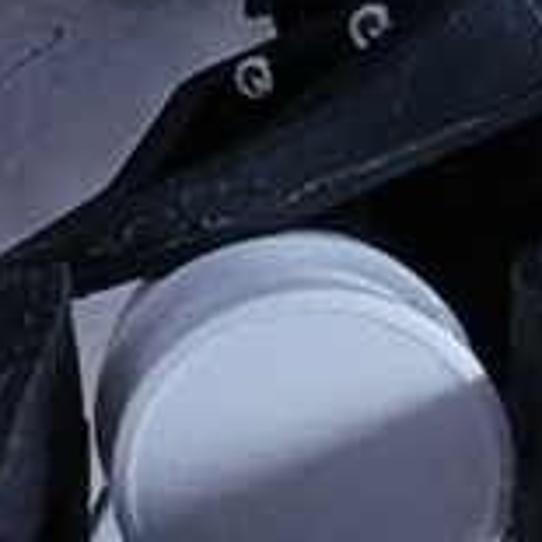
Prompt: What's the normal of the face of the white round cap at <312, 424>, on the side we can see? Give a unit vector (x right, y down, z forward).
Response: x=0.10, y=0.13, z=-0.99

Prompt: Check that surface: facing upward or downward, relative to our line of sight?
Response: downward

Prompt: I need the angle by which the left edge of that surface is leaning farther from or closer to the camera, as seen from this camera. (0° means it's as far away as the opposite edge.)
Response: closer to the camera by 8°

